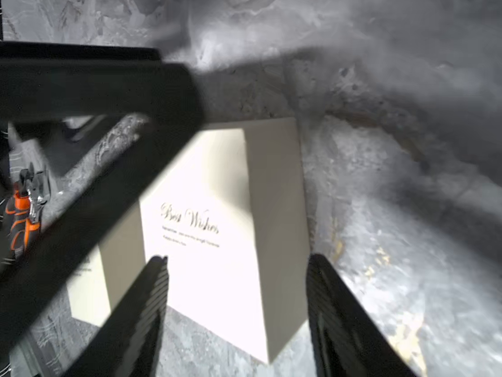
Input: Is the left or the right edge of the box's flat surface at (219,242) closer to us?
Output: right
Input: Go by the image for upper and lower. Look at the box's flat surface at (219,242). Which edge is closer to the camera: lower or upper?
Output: upper
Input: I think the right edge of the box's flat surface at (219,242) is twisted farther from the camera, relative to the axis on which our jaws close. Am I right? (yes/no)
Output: no
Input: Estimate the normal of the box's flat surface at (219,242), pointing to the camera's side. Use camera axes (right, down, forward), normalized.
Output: (-0.62, 0.27, -0.74)
